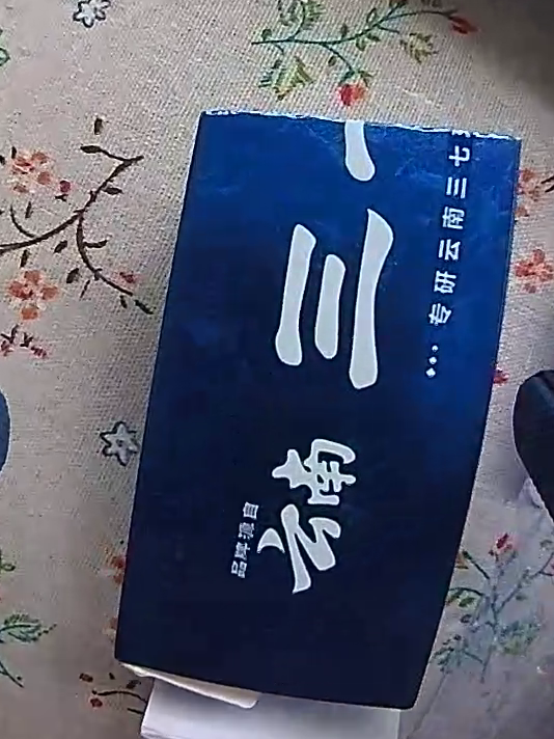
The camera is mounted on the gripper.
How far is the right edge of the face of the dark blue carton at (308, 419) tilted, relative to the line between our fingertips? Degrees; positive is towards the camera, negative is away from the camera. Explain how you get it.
Normal (right, down, forward): x=-0.05, y=0.07, z=-1.00
Line between the fingertips: x=1.00, y=0.00, z=0.04
Result: 5

